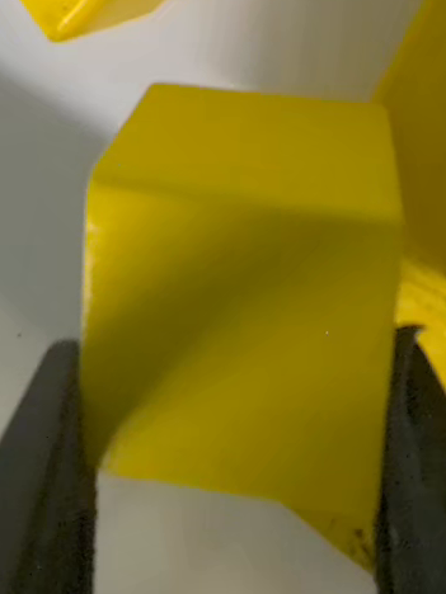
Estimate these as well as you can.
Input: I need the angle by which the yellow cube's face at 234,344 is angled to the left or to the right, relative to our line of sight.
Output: Left by 7 deg
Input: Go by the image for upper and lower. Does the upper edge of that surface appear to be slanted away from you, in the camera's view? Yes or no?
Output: No
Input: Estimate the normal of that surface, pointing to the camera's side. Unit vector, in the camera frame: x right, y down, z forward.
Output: (-0.11, 0.56, -0.82)
